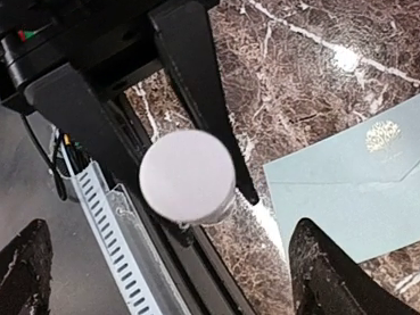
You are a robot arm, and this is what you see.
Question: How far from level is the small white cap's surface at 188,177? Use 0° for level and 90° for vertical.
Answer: 22°

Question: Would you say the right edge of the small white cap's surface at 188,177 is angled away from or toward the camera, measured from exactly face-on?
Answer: toward

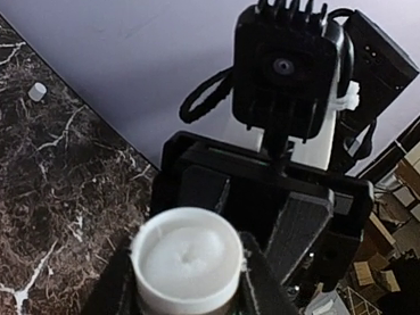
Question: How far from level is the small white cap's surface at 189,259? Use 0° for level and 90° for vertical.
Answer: 52°

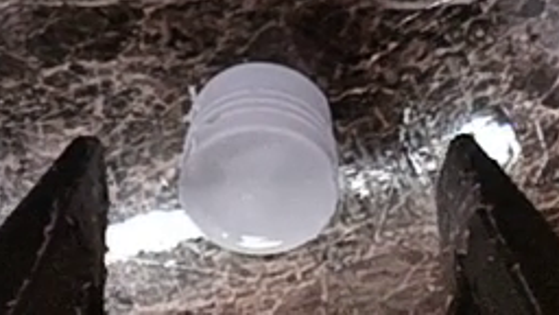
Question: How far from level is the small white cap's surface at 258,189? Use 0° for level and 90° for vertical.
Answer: 10°

